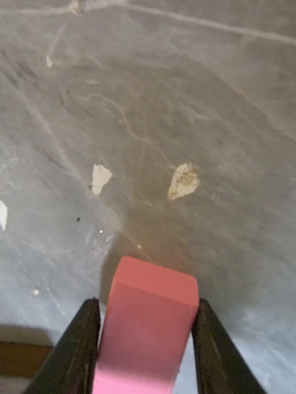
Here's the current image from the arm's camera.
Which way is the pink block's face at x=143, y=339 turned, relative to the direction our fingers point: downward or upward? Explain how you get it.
Normal (right, down, forward): [-0.06, 0.22, -0.97]
Fingers: [-0.02, -0.54, 0.84]
Result: upward
